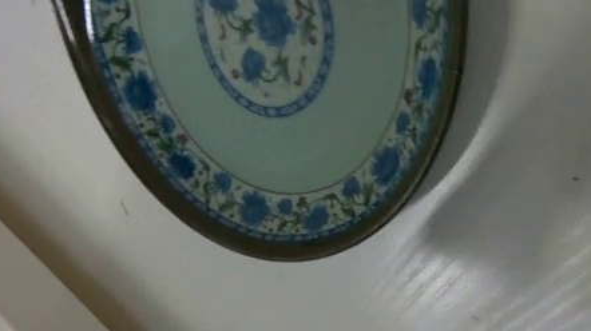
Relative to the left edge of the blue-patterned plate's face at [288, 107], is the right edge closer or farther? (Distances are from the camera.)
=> closer
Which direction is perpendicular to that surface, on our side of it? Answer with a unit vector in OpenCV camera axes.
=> (-0.61, 0.18, -0.77)
